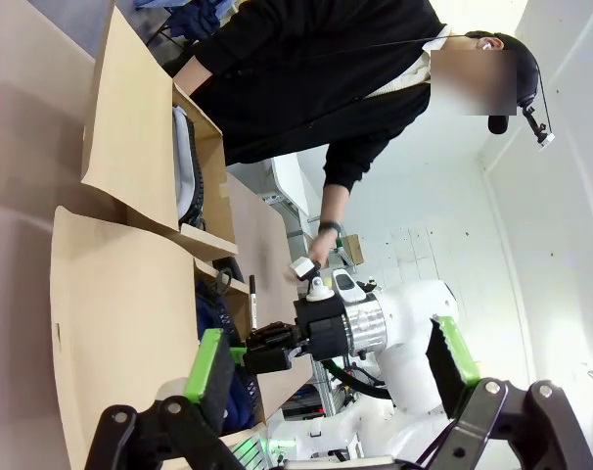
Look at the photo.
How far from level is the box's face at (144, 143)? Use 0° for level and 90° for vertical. 10°
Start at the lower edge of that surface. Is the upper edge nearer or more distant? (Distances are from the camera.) more distant
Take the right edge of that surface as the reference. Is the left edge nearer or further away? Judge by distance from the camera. nearer
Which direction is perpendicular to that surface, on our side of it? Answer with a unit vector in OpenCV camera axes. (0.98, -0.20, -0.05)
